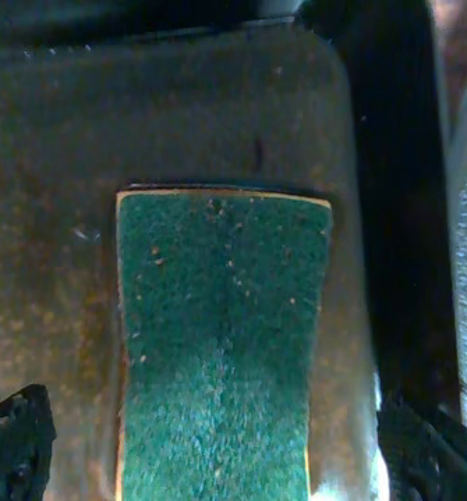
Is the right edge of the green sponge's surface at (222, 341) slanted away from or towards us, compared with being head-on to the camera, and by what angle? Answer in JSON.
{"direction": "away", "degrees": 4}
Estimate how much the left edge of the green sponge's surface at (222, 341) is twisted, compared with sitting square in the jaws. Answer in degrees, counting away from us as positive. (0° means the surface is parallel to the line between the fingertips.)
-3
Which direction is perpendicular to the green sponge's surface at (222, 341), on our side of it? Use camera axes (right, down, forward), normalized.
x=0.10, y=0.05, z=-0.99
